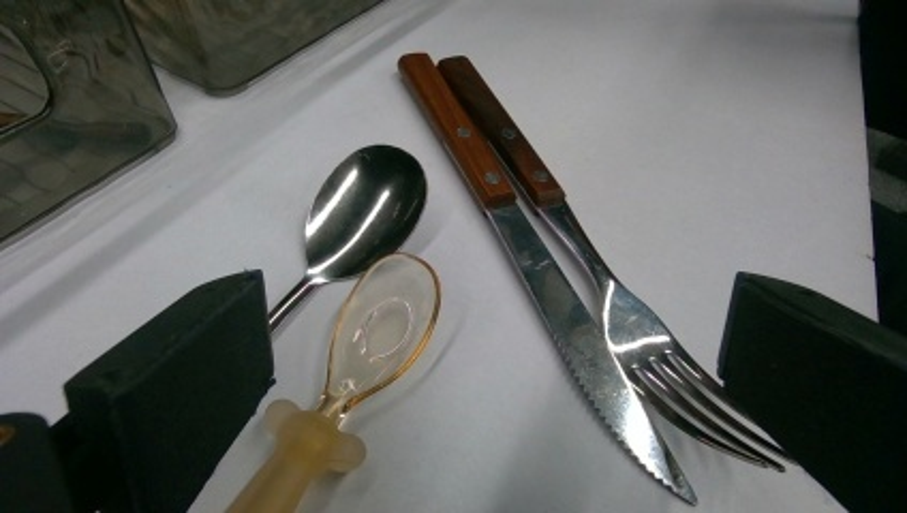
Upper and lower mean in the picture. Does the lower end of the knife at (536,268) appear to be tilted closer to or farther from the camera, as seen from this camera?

Closer to the camera.

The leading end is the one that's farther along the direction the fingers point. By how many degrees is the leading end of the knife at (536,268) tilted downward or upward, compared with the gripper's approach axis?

41° upward.

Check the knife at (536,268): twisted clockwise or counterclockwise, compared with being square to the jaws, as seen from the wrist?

Counterclockwise.

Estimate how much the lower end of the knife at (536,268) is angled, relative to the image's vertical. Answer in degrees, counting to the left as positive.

-31

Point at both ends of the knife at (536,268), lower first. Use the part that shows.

(679,510) and (408,53)

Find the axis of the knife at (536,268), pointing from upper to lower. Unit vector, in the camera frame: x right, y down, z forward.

[0.39, 0.78, -0.49]

